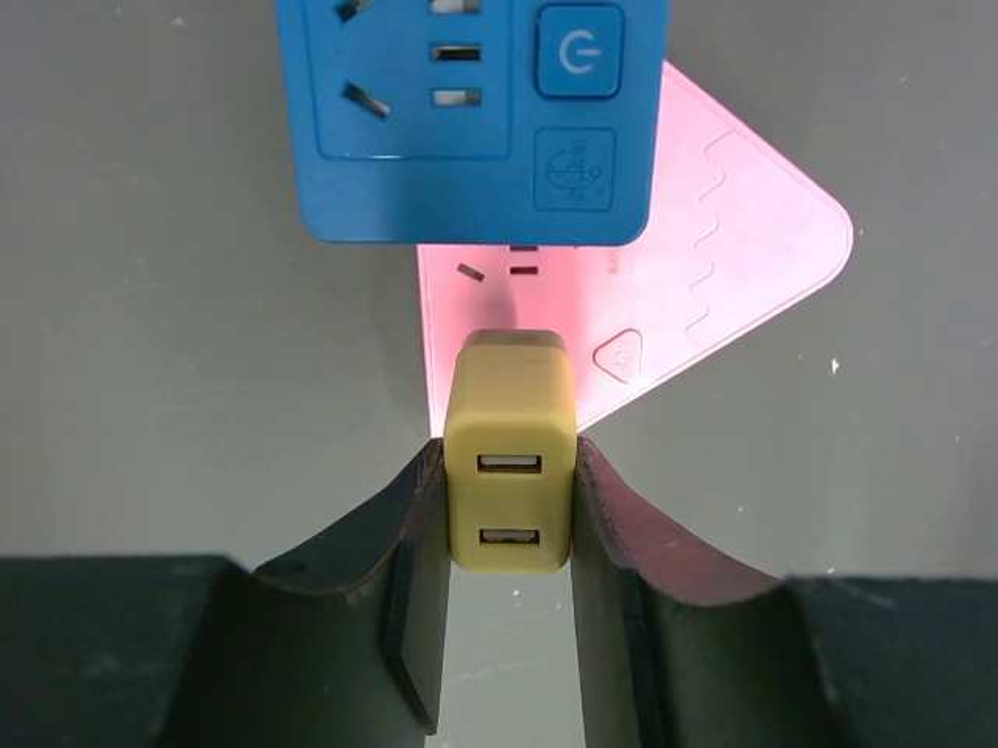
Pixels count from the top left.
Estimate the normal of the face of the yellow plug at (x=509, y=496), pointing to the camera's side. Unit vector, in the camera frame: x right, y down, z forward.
(0.00, 0.37, -0.93)
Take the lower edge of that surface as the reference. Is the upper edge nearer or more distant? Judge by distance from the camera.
nearer
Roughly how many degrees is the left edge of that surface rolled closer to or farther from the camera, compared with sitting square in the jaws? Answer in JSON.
{"direction": "closer", "degrees": 1}
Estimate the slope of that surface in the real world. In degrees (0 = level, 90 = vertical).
9 degrees
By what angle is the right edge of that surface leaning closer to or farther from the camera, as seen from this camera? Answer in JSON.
{"direction": "farther", "degrees": 1}
